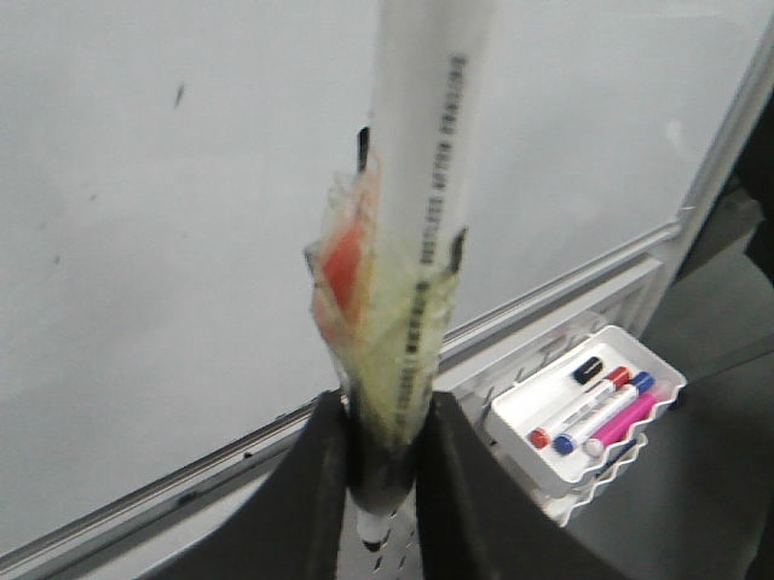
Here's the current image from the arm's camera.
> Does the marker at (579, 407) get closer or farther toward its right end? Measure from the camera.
farther
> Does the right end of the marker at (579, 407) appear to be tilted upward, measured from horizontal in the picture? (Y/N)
Y
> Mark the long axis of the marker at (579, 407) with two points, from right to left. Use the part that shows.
(628, 370) and (531, 442)
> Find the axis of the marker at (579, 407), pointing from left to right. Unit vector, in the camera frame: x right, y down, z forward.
x=0.75, y=-0.30, z=0.59
